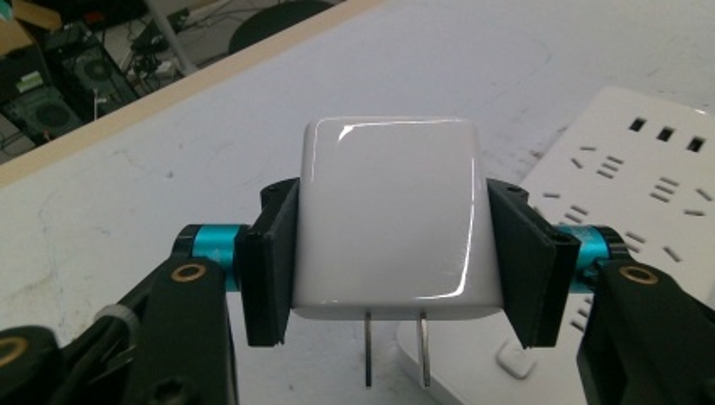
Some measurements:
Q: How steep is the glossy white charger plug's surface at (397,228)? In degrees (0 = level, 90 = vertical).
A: 18°.
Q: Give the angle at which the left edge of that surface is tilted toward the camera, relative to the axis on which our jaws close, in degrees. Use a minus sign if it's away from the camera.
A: -1
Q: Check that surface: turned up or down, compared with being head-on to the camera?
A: Up.
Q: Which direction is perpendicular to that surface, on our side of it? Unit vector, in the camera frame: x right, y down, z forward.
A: (-0.02, -0.37, -0.93)
